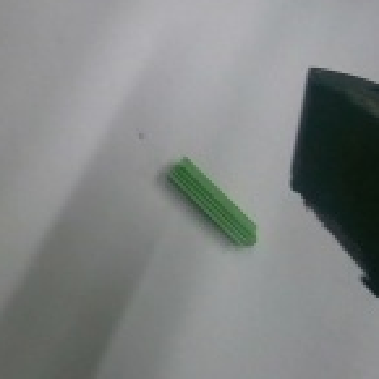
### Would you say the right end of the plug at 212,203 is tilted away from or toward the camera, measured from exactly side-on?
Away

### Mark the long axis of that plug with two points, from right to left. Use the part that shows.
254,244 and 172,164

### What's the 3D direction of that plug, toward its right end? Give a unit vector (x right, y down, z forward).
x=0.71, y=0.69, z=0.12

